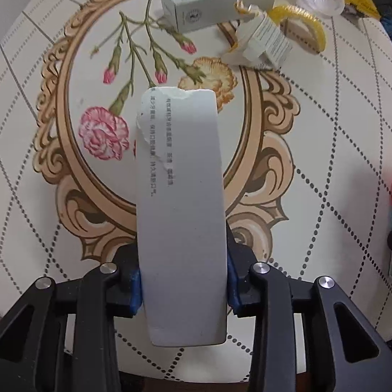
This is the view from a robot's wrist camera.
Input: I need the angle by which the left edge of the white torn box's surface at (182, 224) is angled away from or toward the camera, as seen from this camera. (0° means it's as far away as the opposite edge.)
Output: 0°
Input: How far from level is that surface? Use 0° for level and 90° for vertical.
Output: 4°
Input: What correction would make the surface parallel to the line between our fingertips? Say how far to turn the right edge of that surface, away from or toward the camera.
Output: 0°
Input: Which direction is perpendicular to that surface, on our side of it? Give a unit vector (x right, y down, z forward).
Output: x=0.06, y=-0.05, z=-1.00
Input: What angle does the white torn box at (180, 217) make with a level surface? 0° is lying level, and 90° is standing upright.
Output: 2°
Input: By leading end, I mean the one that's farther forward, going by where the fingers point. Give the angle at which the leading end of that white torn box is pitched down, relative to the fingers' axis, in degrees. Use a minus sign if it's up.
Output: -64
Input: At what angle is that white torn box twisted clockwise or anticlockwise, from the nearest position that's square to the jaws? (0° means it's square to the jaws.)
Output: 3° anticlockwise
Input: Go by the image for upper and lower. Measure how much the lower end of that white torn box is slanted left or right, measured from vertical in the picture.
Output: 3° right
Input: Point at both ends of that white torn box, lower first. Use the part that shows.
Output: (187, 347) and (174, 85)
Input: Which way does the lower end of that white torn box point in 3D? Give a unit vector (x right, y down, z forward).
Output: x=0.05, y=1.00, z=-0.05
